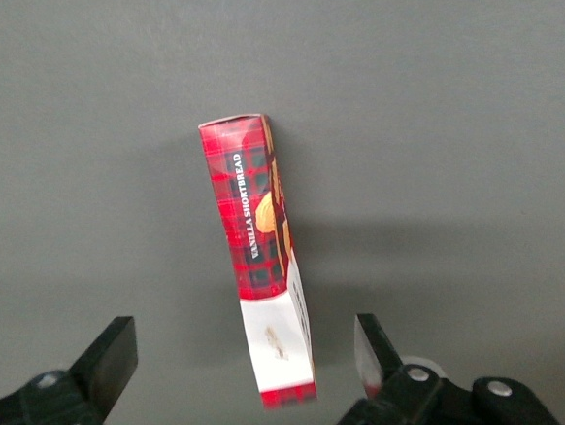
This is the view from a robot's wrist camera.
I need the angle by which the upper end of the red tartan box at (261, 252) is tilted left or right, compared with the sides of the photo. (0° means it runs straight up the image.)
left by 12°
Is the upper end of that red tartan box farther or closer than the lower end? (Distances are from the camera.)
closer
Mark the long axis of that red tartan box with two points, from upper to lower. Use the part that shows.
(234, 116) and (292, 403)
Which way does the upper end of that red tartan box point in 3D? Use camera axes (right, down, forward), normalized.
x=-0.18, y=-0.95, z=-0.25
